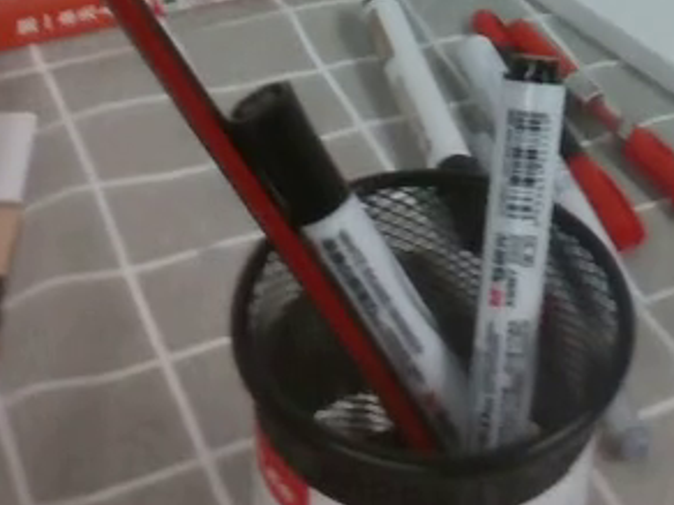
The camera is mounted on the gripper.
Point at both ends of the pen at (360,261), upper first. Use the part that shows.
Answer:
(249,93) and (473,433)
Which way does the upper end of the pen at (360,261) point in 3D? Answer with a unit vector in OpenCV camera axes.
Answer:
x=-0.53, y=-0.78, z=-0.34
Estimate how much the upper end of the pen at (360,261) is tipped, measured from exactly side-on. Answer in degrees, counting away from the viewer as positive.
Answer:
-21
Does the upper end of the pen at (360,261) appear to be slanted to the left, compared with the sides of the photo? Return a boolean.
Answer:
True
